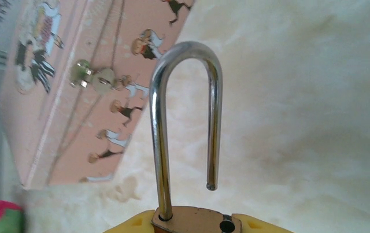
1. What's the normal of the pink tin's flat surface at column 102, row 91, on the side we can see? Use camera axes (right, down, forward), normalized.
x=0.64, y=0.48, z=-0.60
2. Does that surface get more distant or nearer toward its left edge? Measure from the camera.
Nearer.
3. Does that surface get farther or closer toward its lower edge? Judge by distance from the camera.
Farther.
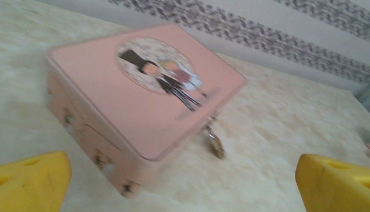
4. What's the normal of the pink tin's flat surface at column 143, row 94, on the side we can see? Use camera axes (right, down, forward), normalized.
x=0.39, y=-0.63, z=-0.67
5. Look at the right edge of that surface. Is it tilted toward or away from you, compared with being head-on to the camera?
Away.
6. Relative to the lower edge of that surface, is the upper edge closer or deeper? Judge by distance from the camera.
Deeper.
